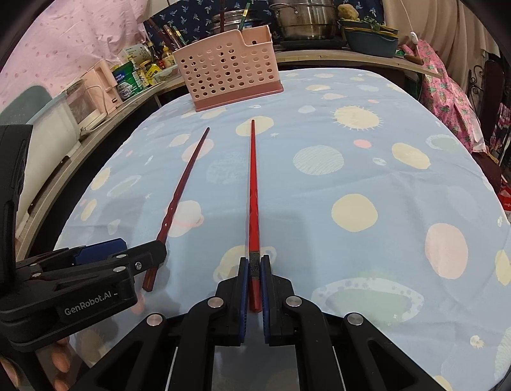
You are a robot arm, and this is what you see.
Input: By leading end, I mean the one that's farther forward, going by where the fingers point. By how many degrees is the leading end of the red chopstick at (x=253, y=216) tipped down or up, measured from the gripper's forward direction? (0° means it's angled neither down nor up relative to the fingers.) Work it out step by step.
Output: Ends: upper (x=252, y=119); lower (x=255, y=312)
Axis, lower to upper (right, down, forward): [-0.01, -0.71, 0.70]
Fingers: [0.00, -0.16, 0.99]
Result: 36 degrees up
